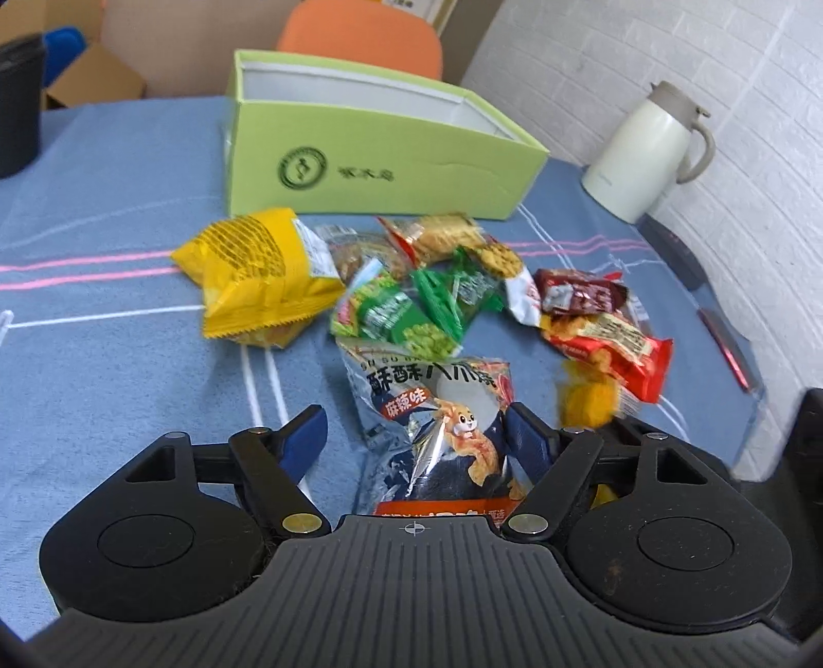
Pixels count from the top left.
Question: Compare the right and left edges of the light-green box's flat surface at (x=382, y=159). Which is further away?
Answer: Right.

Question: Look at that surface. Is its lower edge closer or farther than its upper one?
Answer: Farther.

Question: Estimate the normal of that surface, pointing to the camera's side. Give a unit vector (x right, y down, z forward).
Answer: (0.41, 0.77, -0.49)

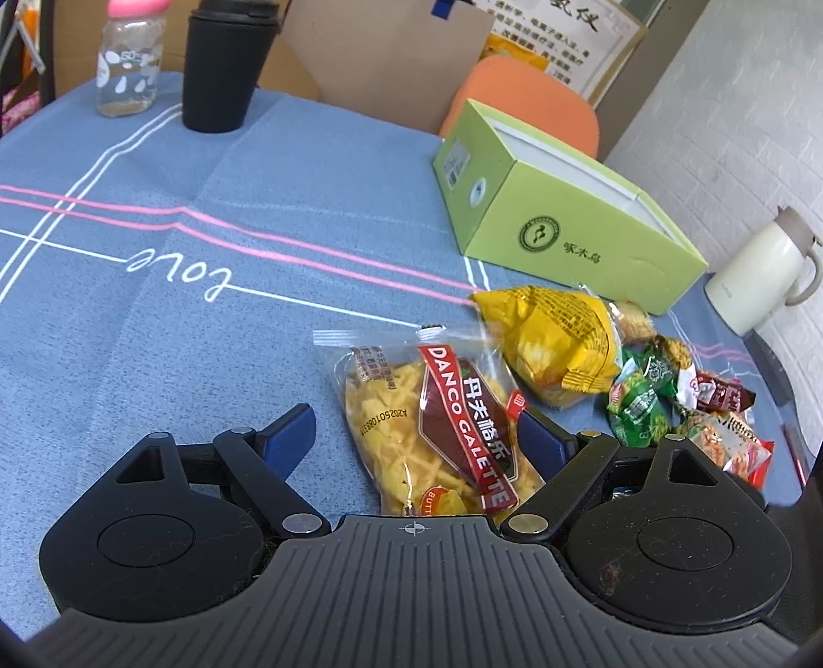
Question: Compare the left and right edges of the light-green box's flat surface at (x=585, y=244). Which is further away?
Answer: Right.

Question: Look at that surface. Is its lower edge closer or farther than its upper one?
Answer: Farther.

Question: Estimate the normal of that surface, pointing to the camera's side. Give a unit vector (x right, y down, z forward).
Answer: (0.11, 0.76, -0.65)

